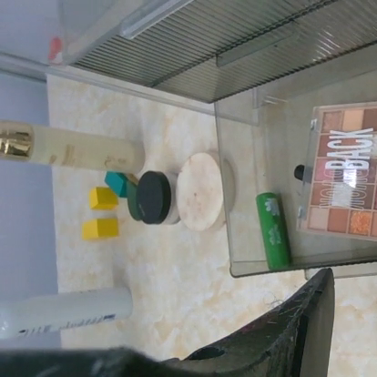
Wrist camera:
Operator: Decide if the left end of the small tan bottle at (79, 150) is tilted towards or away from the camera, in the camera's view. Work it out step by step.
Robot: Ends: left (0, 140); right (143, 157)
Axis, right to left (right, down, forward): (-0.88, -0.05, -0.48)
Result: towards
